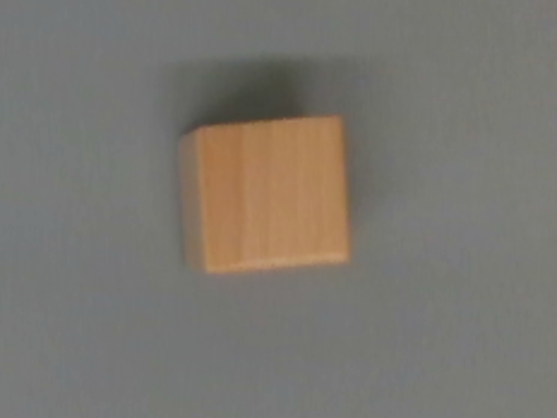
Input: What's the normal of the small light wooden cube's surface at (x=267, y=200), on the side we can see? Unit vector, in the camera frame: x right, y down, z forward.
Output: [0.20, 0.01, -0.98]
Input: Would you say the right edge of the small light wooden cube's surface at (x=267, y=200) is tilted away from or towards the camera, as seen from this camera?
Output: away
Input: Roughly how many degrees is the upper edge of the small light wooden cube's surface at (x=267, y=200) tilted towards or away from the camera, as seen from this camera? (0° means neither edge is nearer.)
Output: 0°
